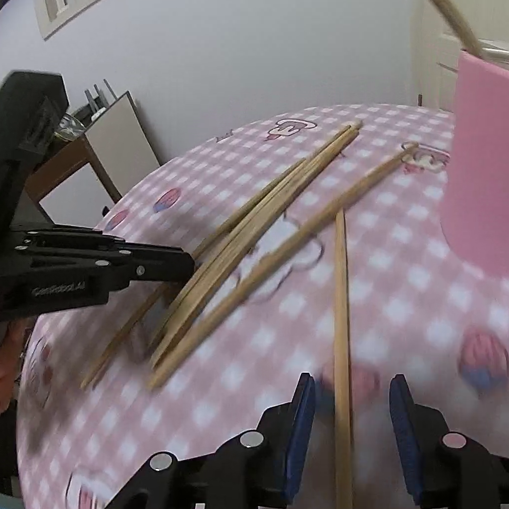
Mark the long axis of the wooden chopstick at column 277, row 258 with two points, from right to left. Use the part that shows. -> column 418, row 145 and column 150, row 386
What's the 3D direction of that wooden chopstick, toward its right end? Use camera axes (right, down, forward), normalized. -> (0.73, -0.63, 0.28)
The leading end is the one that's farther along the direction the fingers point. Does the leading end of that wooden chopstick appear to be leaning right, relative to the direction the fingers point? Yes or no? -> yes
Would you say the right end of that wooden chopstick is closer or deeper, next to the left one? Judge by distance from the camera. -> deeper
